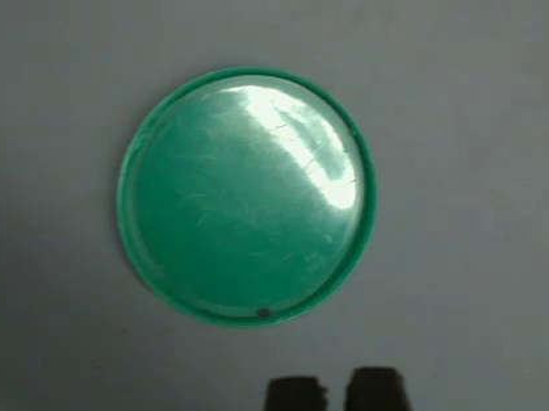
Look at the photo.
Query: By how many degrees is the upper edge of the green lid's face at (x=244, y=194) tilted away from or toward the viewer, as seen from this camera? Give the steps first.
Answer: Normal (right, down, forward): (0.06, 0.10, -0.99)
Result: 5° toward
